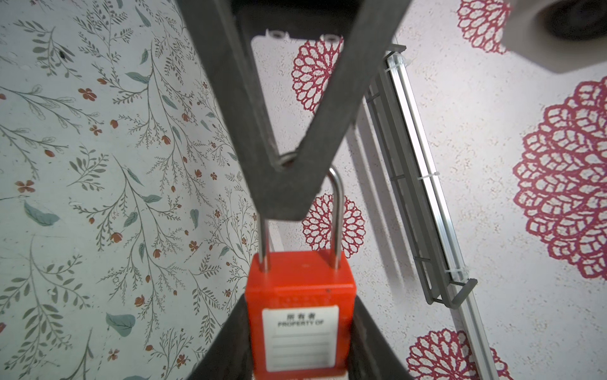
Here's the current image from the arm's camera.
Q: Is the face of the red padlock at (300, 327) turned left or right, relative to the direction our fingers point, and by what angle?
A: right by 3°
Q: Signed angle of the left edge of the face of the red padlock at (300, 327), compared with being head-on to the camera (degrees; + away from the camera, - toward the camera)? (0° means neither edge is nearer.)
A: -5
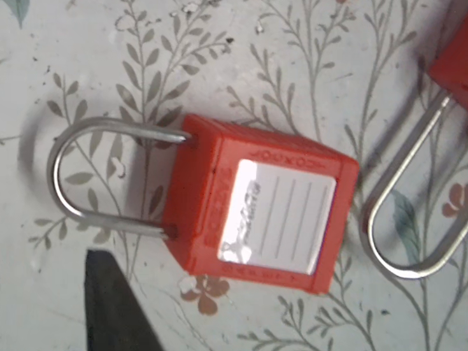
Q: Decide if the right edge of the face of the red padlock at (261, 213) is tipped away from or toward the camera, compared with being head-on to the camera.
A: away
